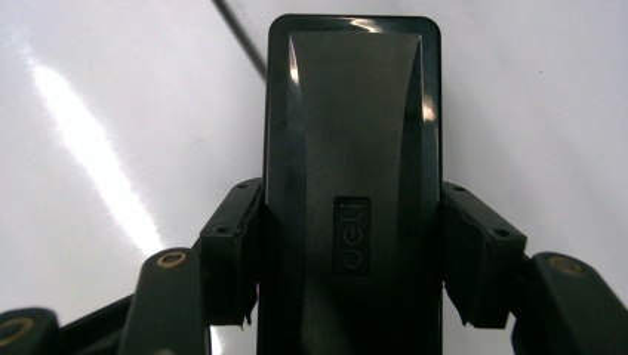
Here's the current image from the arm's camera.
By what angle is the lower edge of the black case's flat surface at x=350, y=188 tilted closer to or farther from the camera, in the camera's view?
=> closer to the camera by 5 degrees
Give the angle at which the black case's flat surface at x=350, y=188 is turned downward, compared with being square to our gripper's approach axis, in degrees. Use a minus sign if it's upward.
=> -25
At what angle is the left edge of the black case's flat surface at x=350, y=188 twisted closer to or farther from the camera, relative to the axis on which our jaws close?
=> farther from the camera by 2 degrees
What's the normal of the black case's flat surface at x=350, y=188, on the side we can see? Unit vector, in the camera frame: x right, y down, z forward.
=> x=-0.02, y=-0.13, z=-0.99
